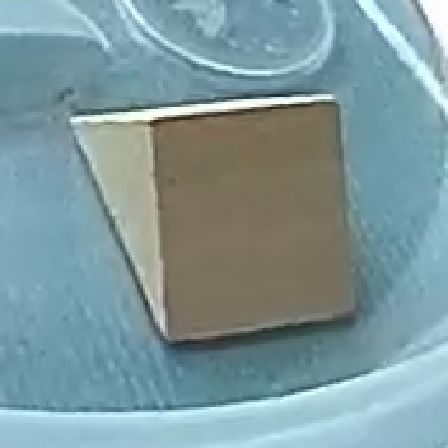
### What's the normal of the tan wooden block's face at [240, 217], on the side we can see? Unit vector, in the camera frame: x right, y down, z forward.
[0.46, 0.05, -0.89]

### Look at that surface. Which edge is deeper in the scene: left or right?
the right edge

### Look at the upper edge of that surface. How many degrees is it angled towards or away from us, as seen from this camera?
3 deg towards us

